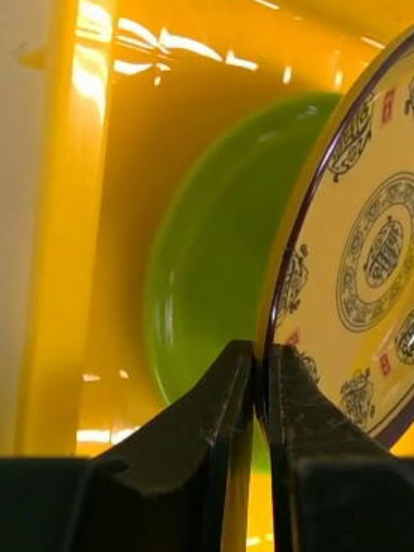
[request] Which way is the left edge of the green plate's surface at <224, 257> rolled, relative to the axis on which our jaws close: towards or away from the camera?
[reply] Towards the camera
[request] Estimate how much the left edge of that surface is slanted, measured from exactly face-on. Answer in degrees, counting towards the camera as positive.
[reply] 20
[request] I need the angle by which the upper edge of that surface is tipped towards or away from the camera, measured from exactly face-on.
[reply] Towards the camera by 6 deg
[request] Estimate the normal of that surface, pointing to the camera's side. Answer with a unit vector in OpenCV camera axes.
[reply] x=0.31, y=0.12, z=-0.94
